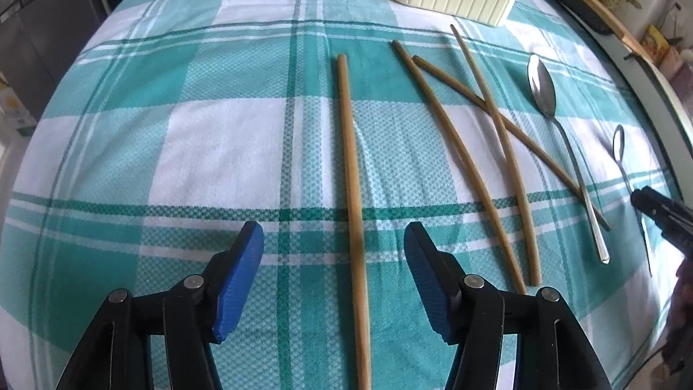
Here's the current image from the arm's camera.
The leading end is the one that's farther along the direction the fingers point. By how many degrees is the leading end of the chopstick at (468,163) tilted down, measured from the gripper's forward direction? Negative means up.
-44
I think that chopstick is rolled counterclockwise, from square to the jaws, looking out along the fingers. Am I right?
yes
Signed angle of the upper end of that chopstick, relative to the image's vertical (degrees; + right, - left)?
-27
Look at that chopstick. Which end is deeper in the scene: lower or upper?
upper
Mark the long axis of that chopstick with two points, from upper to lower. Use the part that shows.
(393,41) and (523,294)
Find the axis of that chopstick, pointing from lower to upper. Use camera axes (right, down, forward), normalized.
(-0.29, -0.89, 0.36)
